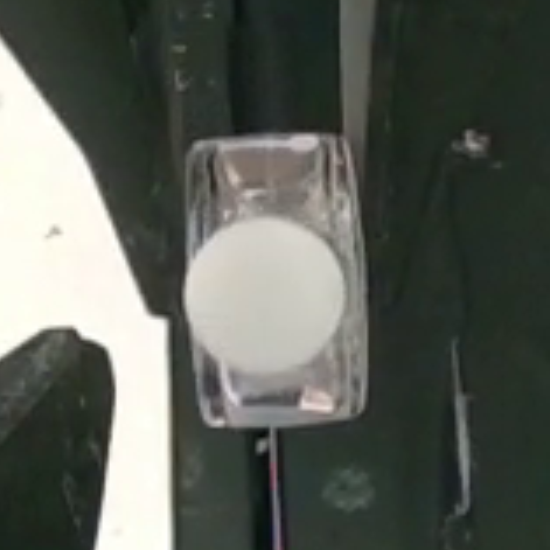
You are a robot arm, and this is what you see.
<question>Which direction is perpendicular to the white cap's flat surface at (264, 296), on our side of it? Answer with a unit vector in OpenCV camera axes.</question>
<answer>[-0.01, -0.06, -1.00]</answer>
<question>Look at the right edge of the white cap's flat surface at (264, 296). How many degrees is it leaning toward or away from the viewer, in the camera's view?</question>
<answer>1° toward</answer>
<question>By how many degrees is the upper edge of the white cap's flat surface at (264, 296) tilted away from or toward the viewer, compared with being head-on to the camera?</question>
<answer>3° away</answer>
